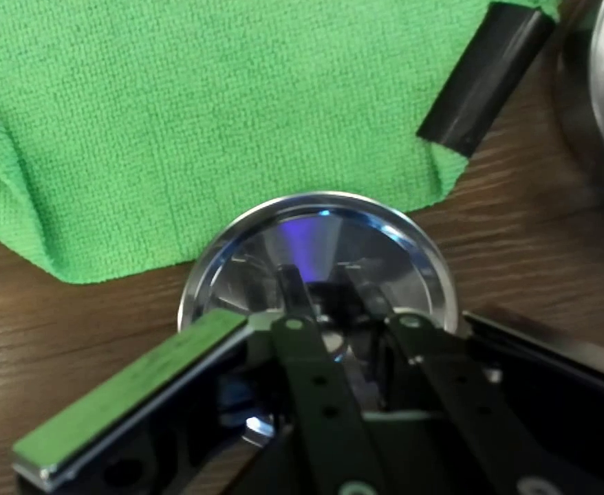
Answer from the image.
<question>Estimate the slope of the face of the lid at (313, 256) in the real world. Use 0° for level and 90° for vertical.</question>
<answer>1°.</answer>
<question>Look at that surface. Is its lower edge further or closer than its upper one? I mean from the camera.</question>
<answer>Further.</answer>
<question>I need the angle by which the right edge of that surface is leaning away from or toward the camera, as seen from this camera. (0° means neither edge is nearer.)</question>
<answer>Away by 5°.</answer>
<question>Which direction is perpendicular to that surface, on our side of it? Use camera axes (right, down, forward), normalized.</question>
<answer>(0.06, 0.13, -0.99)</answer>
